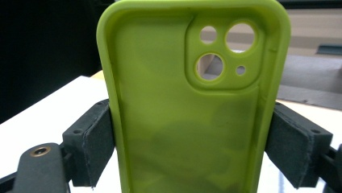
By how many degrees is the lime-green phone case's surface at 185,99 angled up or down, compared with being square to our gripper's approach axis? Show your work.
Normal (right, down, forward): [0.01, 0.35, -0.94]
Fingers: [-0.01, -0.31, 0.95]
Result: 2° down.
